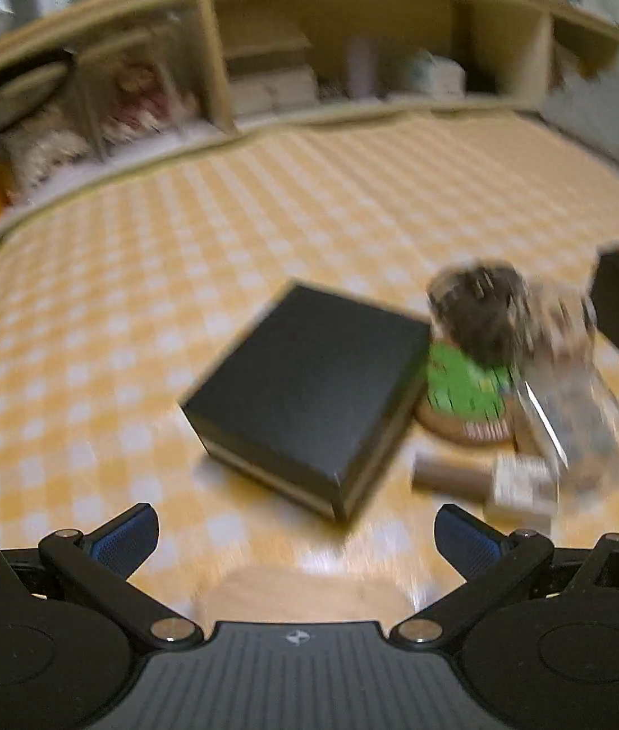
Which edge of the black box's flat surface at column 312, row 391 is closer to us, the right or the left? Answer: the right edge
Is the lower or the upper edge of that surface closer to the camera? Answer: the lower edge
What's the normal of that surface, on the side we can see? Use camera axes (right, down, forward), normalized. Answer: x=-0.14, y=-0.66, z=-0.74
